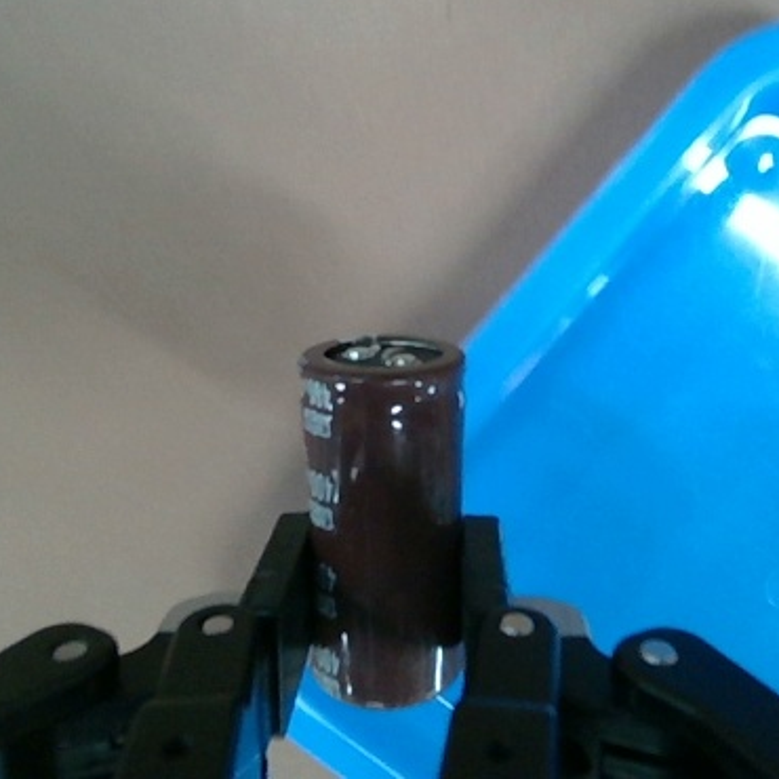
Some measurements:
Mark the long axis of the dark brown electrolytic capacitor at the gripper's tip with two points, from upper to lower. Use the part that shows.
(378, 335) and (400, 708)
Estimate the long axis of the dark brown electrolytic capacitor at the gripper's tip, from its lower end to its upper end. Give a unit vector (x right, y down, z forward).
[-0.06, -0.95, -0.30]
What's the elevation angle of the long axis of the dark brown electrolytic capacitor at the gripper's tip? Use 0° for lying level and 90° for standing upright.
0 deg
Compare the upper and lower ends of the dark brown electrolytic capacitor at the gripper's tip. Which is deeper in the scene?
the lower end
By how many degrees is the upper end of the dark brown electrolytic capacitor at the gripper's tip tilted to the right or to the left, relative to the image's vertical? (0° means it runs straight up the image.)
3 deg to the left
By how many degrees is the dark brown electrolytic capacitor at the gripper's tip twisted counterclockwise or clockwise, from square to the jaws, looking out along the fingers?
1 deg counterclockwise
